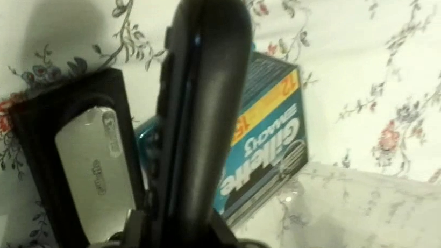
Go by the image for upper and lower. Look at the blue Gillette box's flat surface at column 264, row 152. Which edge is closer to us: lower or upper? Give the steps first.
Normal (right, down, forward): [0.72, 0.28, -0.64]
Result: Upper.
